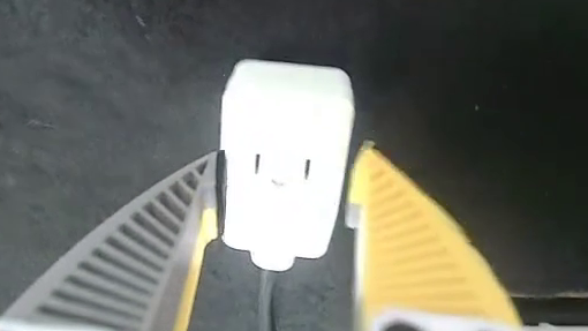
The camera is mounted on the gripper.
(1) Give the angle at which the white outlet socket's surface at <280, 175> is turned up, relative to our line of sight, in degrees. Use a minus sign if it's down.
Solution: -30
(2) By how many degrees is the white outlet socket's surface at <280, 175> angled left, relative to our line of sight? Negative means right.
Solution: 3
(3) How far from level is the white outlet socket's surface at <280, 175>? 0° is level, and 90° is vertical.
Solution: 5°
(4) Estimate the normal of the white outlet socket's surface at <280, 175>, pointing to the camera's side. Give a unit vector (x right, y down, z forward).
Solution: x=-0.03, y=0.48, z=-0.88
